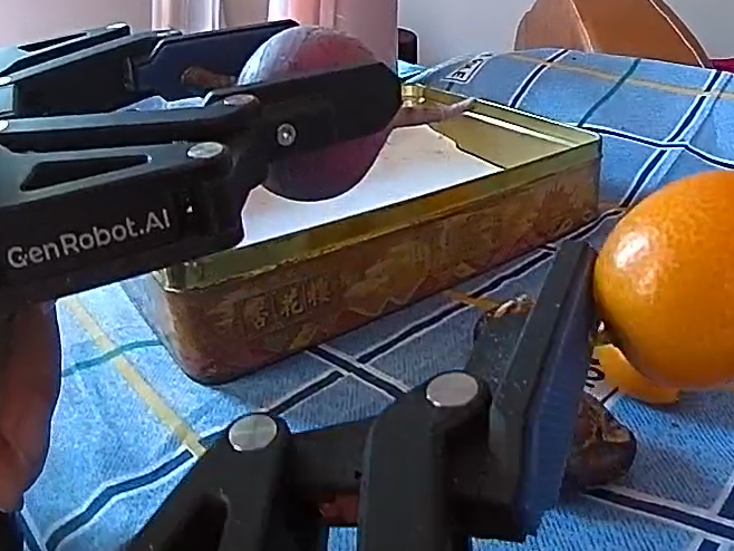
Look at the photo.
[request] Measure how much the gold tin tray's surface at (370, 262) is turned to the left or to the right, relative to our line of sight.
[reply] 39° to the right
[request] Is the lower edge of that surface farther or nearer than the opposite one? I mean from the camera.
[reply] farther
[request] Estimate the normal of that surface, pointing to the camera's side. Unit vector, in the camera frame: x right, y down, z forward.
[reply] x=0.60, y=0.32, z=-0.74
